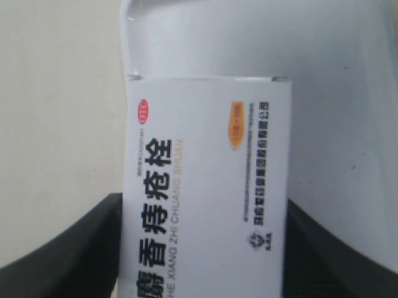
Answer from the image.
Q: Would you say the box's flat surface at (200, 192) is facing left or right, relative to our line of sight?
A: left
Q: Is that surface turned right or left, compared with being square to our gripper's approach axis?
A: left
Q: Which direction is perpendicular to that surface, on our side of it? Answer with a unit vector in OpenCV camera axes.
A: [-0.21, -0.01, -0.98]
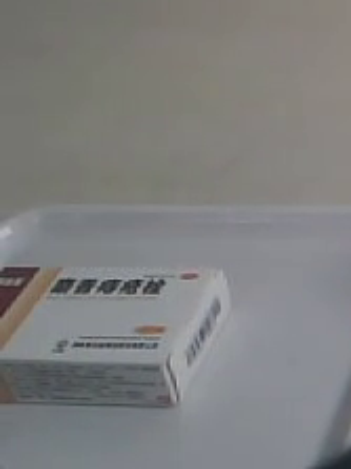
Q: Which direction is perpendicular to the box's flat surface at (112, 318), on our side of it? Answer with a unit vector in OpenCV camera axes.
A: [-0.28, -0.72, -0.63]
